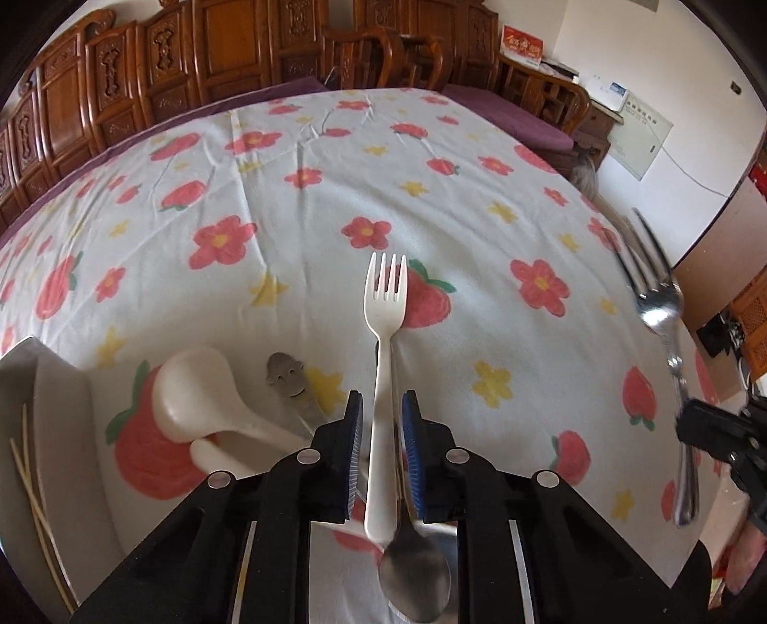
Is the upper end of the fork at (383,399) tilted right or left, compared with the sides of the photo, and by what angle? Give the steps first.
Ends: upper (386,252); lower (380,544)
Result: Right by 1 degree.
